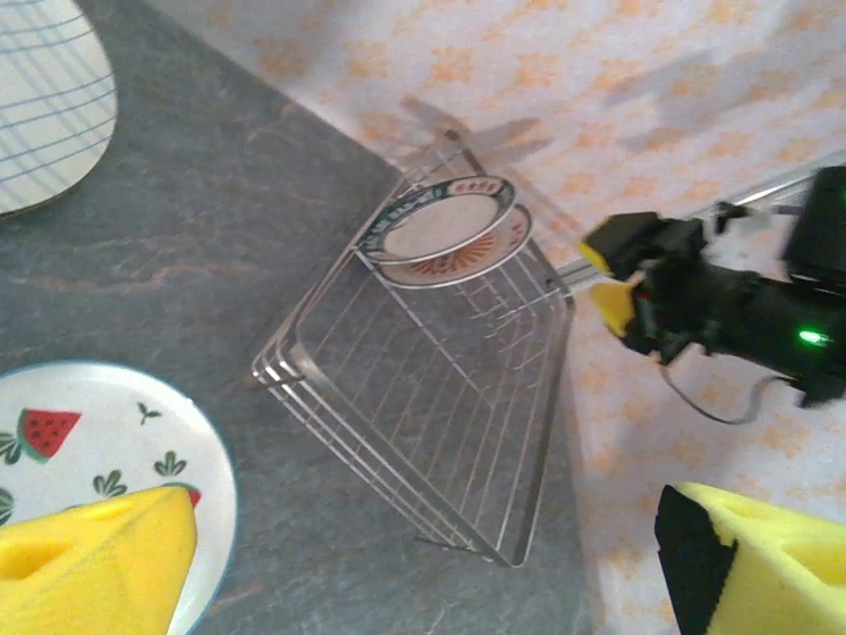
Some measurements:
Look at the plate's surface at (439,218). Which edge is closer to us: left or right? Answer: the right edge
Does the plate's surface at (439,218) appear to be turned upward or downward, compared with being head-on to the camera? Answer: upward
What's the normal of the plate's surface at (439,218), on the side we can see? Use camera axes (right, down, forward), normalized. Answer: [-0.31, -0.78, -0.54]
